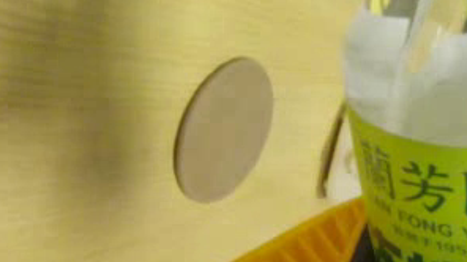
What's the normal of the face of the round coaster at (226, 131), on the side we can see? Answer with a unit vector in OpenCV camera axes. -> x=0.84, y=0.33, z=-0.43
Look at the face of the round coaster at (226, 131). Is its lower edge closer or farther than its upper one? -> Farther.
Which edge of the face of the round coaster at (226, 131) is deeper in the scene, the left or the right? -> Right.
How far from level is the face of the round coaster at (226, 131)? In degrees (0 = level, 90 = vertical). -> 2°.
